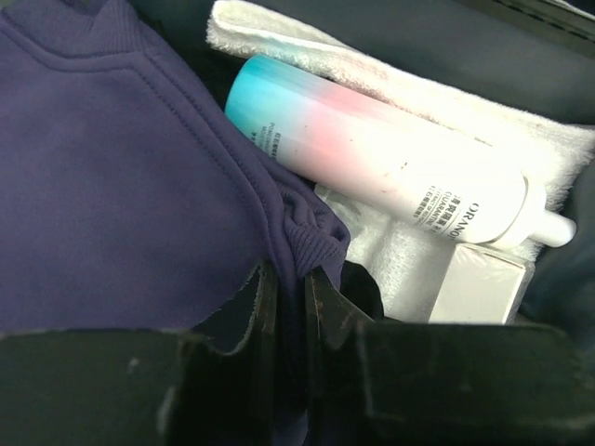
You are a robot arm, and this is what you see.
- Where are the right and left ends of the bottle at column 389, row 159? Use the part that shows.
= column 571, row 238 and column 230, row 92
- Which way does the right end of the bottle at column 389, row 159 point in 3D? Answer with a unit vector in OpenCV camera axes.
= (0.90, 0.41, -0.11)
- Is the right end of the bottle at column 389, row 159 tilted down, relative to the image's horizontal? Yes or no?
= yes
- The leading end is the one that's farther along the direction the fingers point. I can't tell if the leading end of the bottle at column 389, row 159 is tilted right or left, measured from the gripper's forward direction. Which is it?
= left
